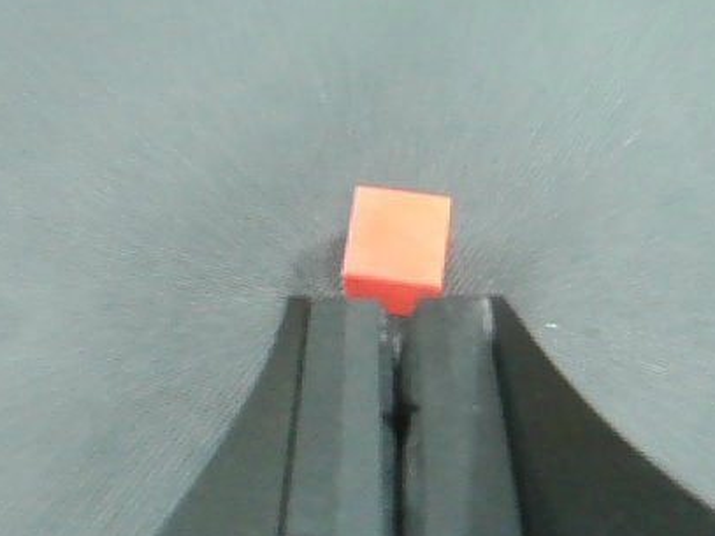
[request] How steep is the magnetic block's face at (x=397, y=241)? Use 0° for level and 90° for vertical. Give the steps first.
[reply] Normal (right, down, forward): [0.00, -0.44, -0.90]
Up: [0.01, -0.38, -0.92]
Result: 4 degrees
